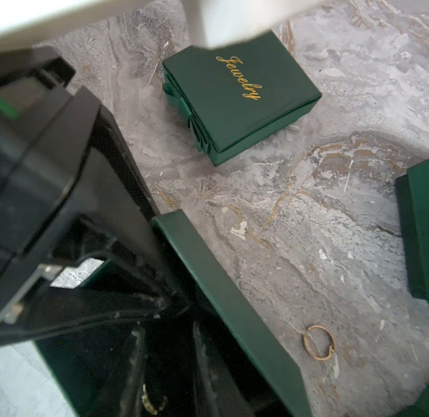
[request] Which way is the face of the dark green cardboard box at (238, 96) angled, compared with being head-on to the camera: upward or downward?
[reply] upward
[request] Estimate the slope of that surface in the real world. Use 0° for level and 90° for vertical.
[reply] 0 deg
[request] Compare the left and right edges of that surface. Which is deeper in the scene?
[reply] the right edge
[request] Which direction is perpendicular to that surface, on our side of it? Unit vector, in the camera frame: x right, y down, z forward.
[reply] (0.11, -0.23, -0.97)
